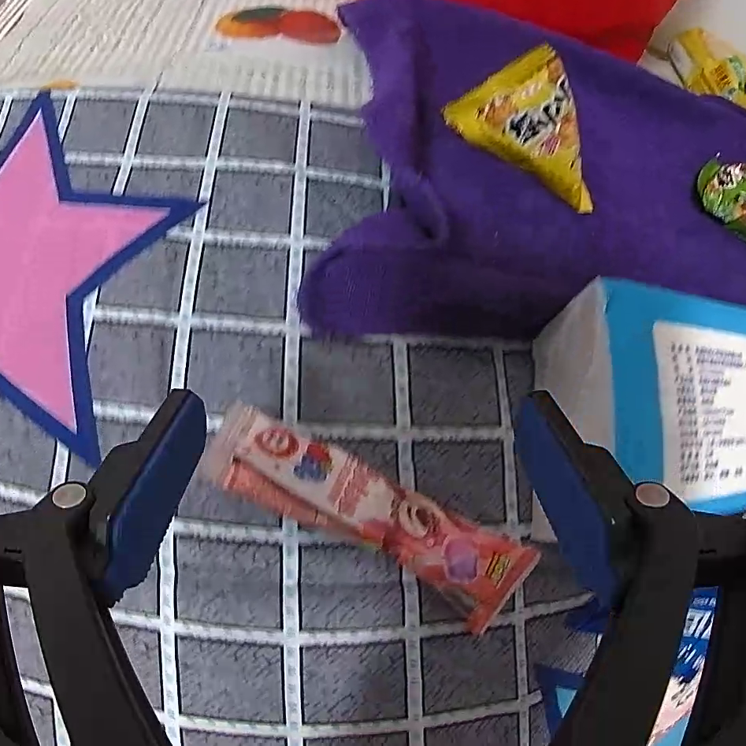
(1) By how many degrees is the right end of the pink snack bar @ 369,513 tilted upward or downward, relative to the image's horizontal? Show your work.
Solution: Ends: right 525,584; left 221,424
Result: 28 degrees down.
